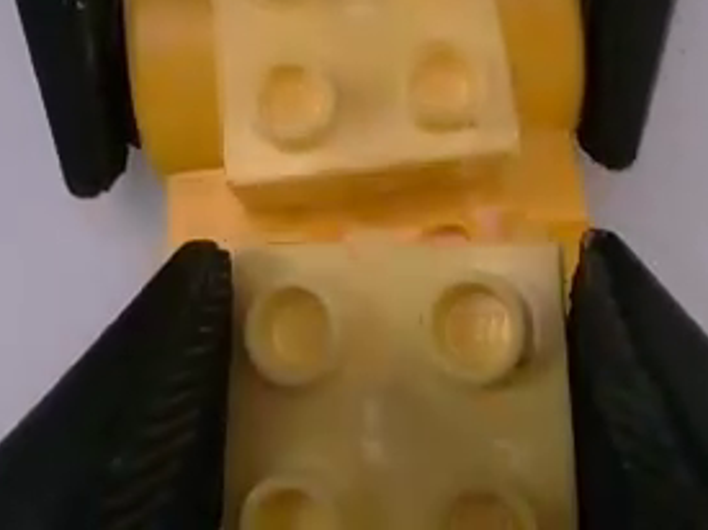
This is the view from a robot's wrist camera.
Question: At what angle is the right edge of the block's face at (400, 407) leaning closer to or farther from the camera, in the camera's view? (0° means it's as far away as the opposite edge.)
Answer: Closer by 4 degrees.

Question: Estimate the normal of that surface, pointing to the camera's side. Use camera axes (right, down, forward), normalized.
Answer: x=-0.12, y=-0.02, z=-0.99

